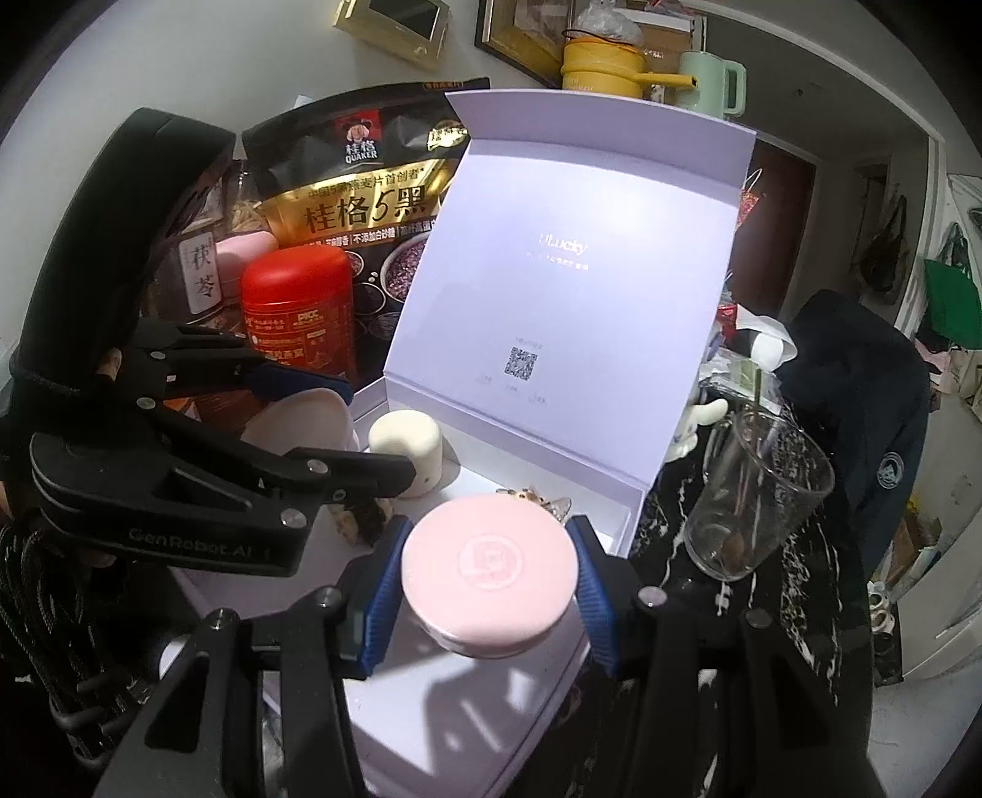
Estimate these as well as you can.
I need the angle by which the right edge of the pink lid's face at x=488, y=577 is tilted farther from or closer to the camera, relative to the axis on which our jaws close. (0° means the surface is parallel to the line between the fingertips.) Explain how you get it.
Normal (right, down, forward): [-0.01, -0.76, -0.65]
Line between the fingertips: [1.00, 0.00, 0.01]
Result: Closer to the camera by 1°.

